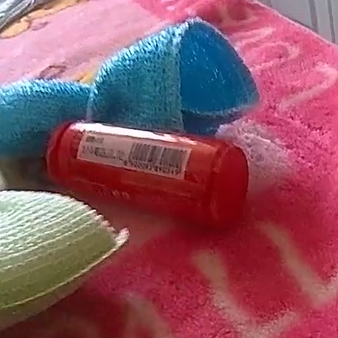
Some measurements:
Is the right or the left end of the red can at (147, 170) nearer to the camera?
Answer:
right
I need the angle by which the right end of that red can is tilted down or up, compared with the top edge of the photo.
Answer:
down by 9°
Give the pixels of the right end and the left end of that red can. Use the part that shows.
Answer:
(247, 188) and (46, 155)
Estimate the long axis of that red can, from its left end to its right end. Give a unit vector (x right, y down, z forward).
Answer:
[0.83, 0.14, -0.53]
